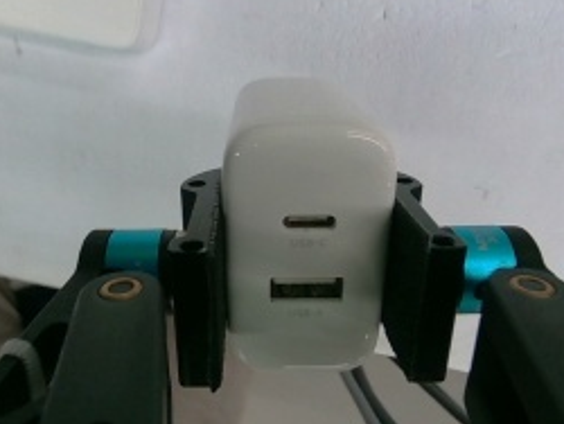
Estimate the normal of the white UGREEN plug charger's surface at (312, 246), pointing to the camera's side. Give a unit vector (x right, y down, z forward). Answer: (0.06, 0.36, -0.93)
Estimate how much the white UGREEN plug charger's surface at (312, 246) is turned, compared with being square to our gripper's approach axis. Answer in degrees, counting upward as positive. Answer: -3
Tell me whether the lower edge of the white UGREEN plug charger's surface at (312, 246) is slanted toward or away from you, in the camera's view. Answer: Away from me
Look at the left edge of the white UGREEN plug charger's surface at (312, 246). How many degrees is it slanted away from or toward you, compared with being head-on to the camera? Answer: Toward me by 7 degrees
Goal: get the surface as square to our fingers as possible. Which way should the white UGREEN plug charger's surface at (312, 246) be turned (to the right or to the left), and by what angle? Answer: 0 degrees
